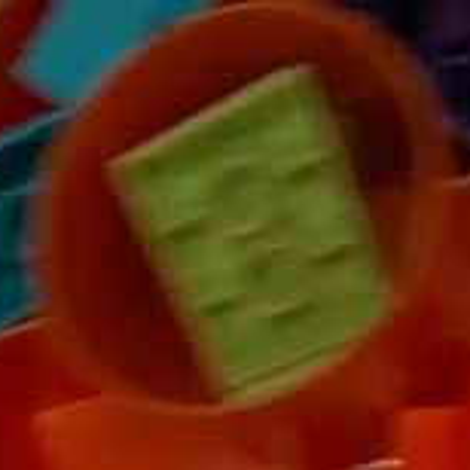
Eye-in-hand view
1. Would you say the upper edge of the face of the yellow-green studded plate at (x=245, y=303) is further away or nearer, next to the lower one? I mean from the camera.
Nearer.
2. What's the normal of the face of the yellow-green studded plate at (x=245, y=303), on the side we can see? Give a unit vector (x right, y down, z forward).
(-0.08, 0.29, -0.96)
